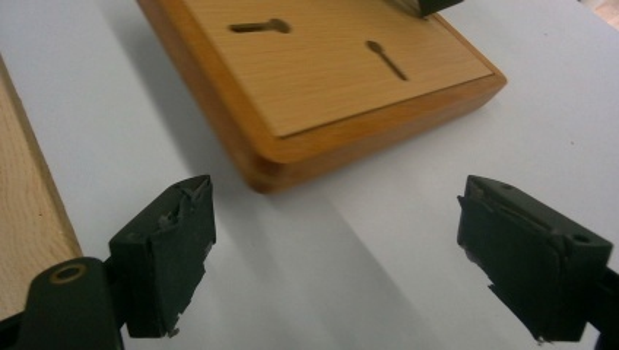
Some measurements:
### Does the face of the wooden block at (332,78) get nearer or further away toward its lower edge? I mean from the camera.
nearer

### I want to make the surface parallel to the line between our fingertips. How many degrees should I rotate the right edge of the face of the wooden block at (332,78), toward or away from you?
turn it 18 deg toward me

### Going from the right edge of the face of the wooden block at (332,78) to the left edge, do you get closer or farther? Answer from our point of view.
closer

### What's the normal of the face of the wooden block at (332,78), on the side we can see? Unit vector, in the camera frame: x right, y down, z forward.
(0.32, -0.50, -0.80)

